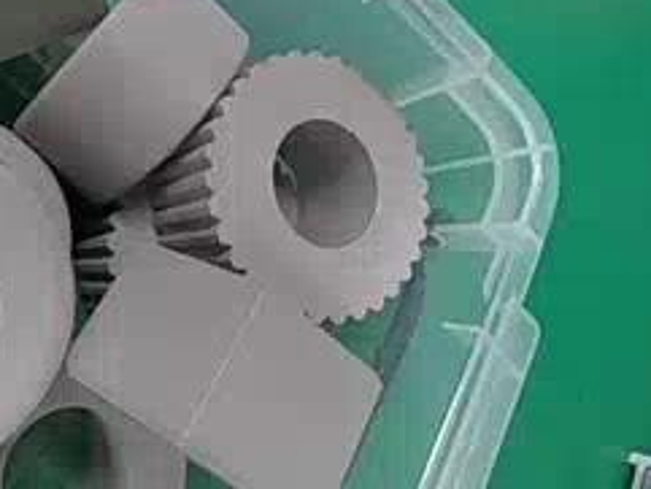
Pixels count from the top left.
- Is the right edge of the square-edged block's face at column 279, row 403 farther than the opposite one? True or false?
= true
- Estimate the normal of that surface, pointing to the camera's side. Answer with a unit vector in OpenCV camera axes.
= [0.64, -0.10, -0.76]
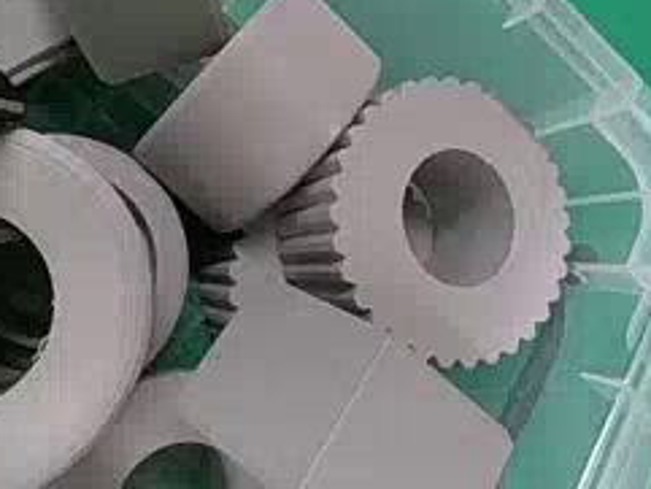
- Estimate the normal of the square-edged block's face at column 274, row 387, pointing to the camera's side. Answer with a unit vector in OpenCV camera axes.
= [-0.41, -0.58, -0.70]
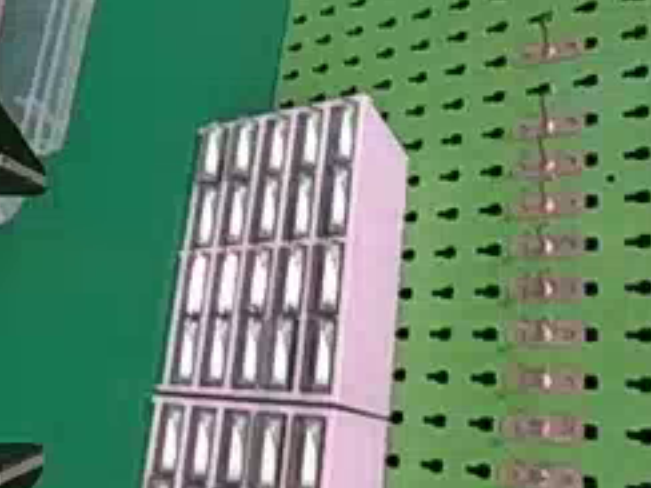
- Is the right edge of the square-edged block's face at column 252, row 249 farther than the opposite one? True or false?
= false
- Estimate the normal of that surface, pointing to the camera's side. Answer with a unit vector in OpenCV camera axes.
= [-0.42, -0.35, -0.84]
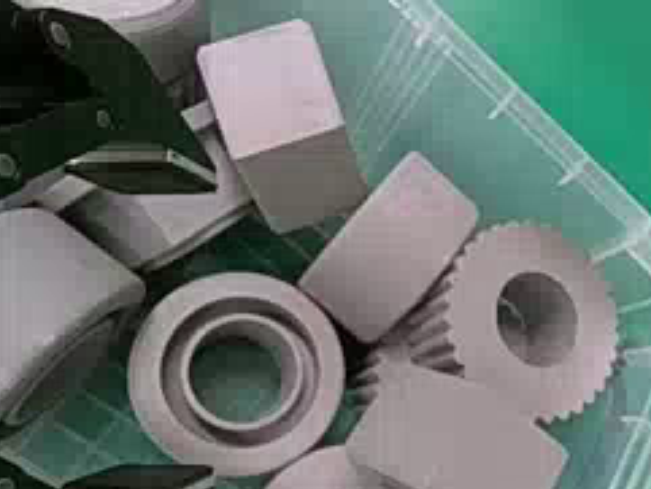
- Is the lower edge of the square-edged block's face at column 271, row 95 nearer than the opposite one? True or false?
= true
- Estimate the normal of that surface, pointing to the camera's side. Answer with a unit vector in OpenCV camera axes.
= [-0.12, -0.20, -0.97]
